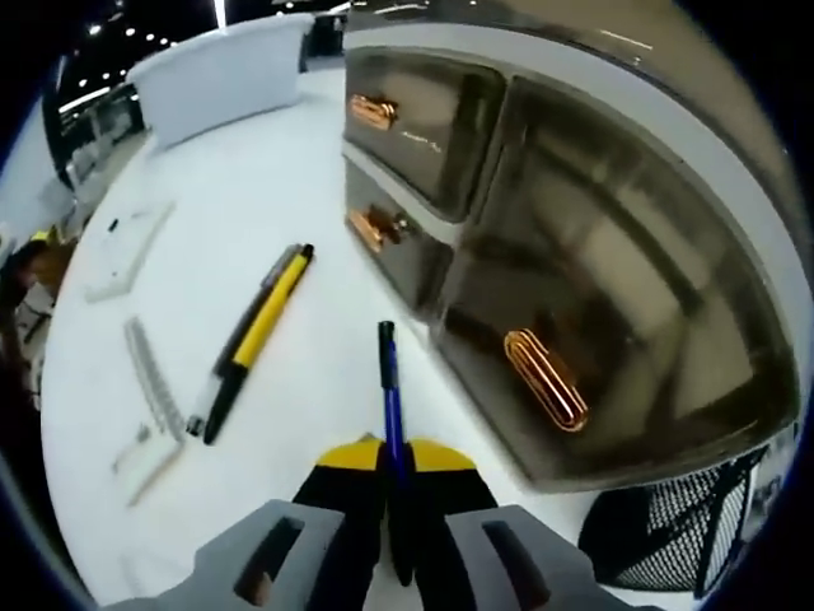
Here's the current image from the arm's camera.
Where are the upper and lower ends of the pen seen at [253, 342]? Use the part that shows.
[313, 247] and [205, 443]
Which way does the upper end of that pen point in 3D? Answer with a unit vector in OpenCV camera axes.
[0.27, -0.78, 0.57]
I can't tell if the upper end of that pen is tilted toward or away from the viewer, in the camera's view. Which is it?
Away from the viewer
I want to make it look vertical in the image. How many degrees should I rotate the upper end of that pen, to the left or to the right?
Turn it 29 deg to the left
